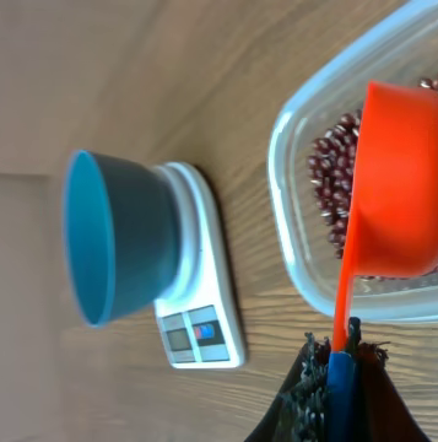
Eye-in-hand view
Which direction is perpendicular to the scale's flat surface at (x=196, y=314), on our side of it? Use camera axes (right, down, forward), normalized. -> [-0.85, 0.14, -0.51]
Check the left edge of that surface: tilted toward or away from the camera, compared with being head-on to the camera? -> away from the camera
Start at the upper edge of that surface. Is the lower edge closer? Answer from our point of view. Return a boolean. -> false
